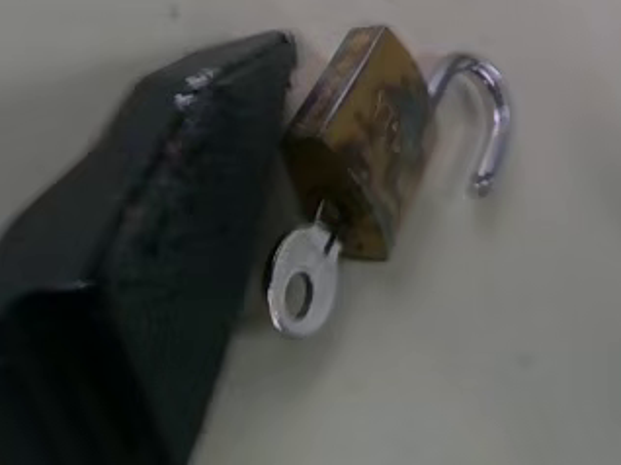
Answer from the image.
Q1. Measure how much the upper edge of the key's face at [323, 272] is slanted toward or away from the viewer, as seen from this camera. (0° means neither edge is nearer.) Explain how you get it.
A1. Normal (right, down, forward): (0.80, -0.03, -0.60)
Result: Away by 1°

